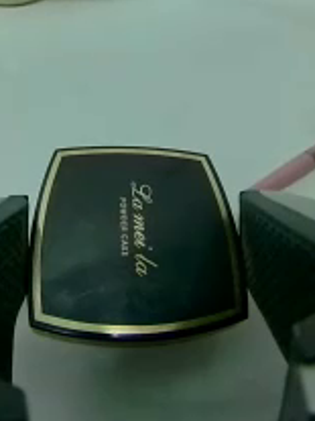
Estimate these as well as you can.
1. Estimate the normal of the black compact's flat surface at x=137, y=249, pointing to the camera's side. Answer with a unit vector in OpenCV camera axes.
x=0.16, y=-0.28, z=-0.95
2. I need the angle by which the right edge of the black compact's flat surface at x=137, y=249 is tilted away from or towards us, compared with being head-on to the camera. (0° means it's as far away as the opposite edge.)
away by 6°
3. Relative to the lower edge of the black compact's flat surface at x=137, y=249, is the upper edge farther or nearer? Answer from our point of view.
farther
